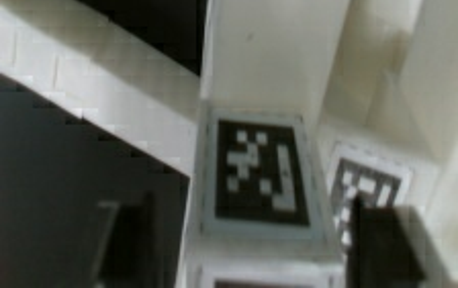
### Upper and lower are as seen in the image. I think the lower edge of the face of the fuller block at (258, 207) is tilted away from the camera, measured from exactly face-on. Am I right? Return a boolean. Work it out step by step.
Normal (right, down, forward): [0.04, -0.78, -0.63]
Result: false

